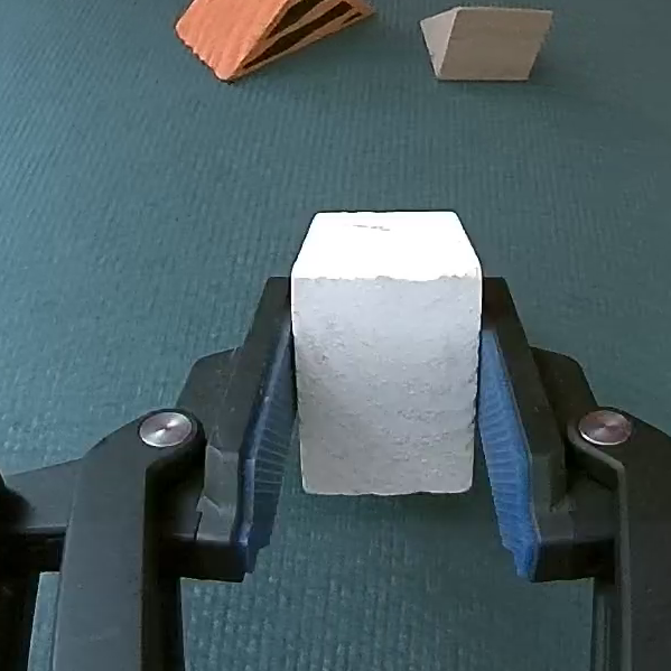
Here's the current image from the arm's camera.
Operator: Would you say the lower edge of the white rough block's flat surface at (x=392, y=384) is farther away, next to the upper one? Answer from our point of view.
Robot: Yes
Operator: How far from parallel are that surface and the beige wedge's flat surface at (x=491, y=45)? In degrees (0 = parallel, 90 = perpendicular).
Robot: 38°
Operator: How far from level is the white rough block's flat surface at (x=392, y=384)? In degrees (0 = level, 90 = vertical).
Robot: 53°
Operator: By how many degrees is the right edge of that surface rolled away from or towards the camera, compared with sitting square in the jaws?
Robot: 2° away from the camera
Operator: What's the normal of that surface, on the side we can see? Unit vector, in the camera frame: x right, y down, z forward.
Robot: (-0.04, 0.44, -0.90)
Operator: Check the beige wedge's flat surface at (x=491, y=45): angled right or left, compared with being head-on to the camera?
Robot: Right
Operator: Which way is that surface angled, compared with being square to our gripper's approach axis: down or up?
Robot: Down
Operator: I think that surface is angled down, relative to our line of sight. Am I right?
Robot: Yes
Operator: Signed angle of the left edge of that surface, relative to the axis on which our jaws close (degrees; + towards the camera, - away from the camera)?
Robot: 8
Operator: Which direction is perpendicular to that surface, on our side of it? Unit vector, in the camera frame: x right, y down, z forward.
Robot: (0.09, 0.89, -0.45)
